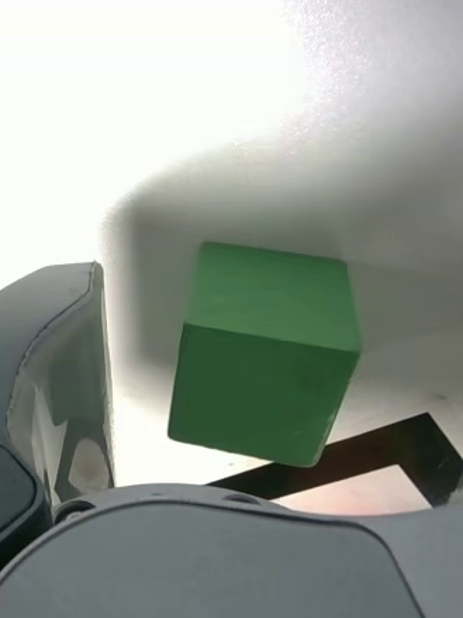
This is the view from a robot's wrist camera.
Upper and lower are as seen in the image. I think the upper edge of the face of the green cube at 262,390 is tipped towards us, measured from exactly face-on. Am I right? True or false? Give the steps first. Normal (right, down, forward): (-0.06, 0.54, -0.84)
Result: True.
